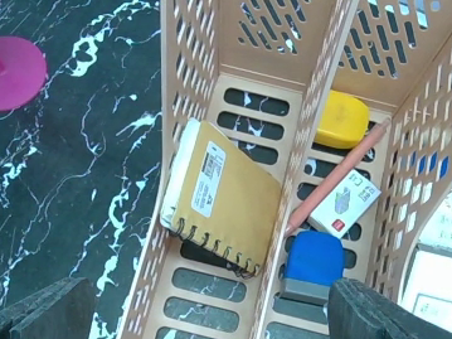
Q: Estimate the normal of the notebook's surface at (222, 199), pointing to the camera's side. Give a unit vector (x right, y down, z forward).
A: [0.75, -0.09, -0.66]
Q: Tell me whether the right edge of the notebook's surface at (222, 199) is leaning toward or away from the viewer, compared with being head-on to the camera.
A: away
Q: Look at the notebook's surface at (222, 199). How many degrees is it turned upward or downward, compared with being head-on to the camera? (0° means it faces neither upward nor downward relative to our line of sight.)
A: 5° up
